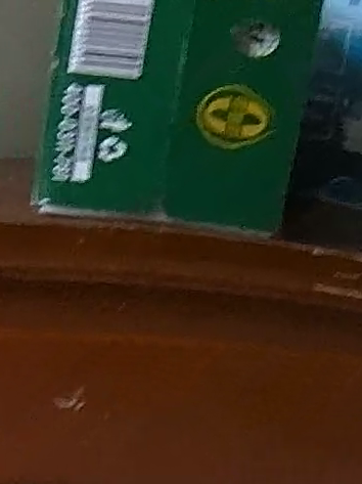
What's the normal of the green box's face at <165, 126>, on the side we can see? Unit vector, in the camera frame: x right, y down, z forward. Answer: (0.11, 0.18, -0.98)
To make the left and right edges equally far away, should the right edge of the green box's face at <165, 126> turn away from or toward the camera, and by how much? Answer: turn it toward the camera by 5 degrees
